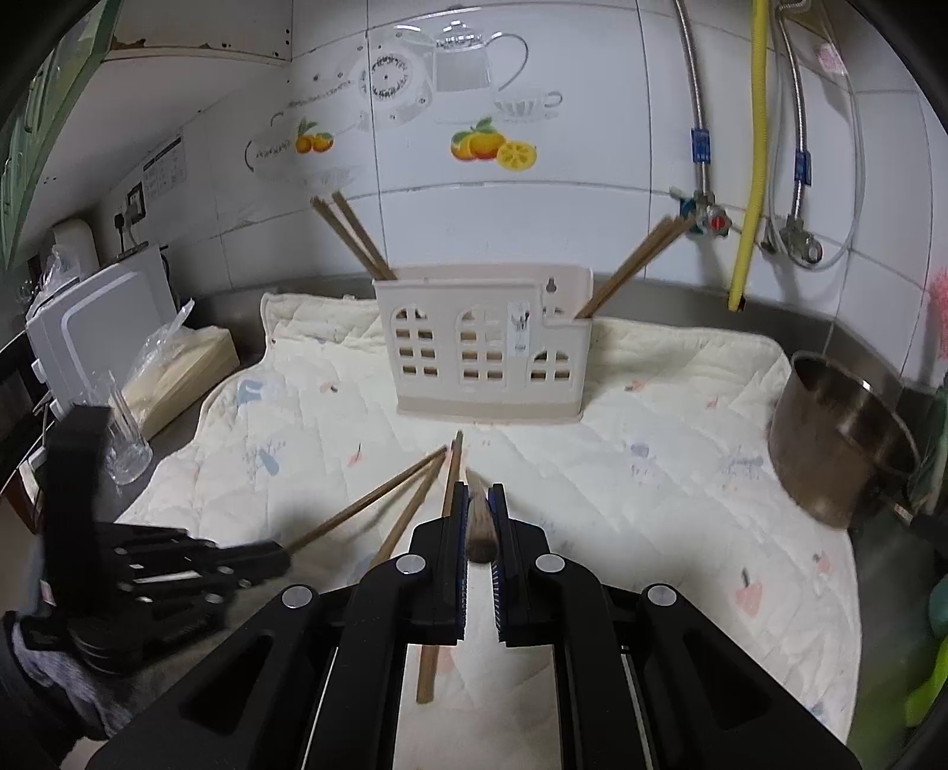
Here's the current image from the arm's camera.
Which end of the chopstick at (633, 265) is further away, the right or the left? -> the left end
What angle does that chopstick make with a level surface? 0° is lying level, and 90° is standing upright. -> 52°
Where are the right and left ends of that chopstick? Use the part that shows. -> (687, 211) and (577, 319)
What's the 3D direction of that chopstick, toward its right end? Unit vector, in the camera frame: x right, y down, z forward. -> x=0.40, y=-0.46, z=-0.79
